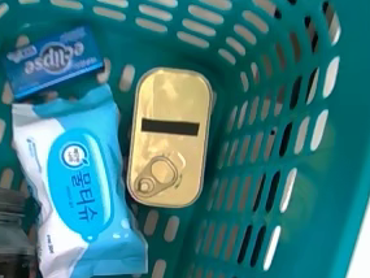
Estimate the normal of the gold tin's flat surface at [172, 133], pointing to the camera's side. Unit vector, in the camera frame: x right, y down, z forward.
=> (0.16, -0.12, -0.98)
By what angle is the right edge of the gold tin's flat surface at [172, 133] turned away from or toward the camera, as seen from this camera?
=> 8 deg away from the camera.
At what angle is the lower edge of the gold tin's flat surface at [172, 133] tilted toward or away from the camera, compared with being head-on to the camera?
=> 8 deg toward the camera.
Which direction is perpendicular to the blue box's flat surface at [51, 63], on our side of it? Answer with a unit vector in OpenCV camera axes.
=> (0.15, -0.19, -0.97)
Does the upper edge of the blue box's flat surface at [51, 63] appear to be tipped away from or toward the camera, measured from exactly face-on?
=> Away from the camera.
